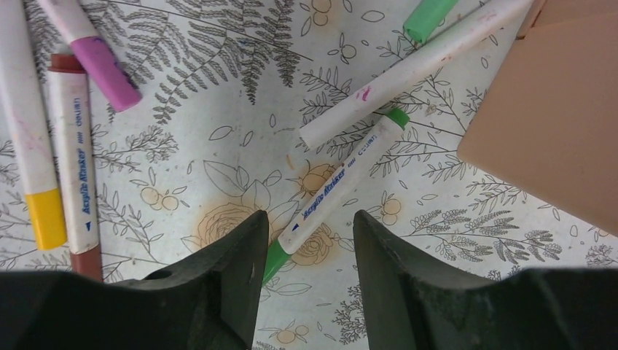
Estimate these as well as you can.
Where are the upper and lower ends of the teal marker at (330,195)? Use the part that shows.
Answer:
(403,111) and (258,279)
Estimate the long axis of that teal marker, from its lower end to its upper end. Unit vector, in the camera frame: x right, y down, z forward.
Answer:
[0.63, -0.76, -0.18]
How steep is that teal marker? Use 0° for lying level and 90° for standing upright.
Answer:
0 deg
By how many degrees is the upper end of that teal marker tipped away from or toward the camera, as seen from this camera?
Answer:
toward by 12 deg
